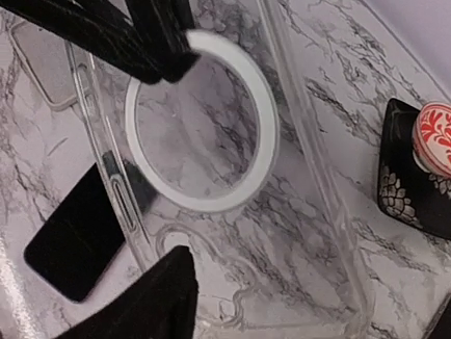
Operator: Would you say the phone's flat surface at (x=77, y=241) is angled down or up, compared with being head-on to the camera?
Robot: Up
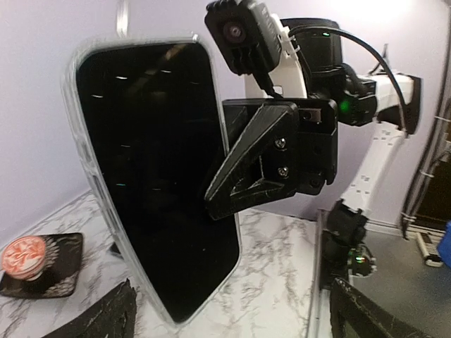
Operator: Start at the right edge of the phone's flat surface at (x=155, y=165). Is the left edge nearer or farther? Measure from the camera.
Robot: Nearer
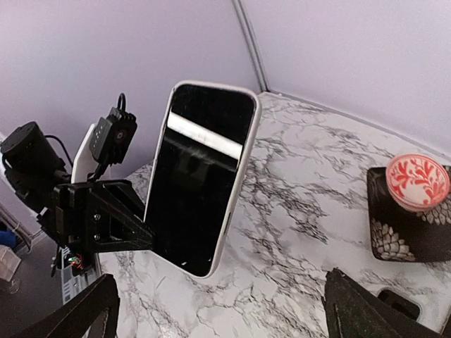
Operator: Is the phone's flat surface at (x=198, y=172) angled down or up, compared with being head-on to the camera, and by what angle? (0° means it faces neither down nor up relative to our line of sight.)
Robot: Down by 4 degrees
